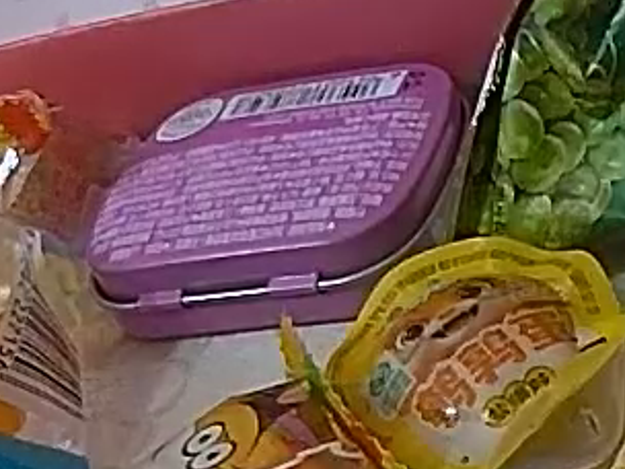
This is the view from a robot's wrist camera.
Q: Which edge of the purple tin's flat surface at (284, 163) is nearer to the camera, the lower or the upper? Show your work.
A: Normal (right, down, forward): [-0.31, -0.74, -0.60]
Result: lower
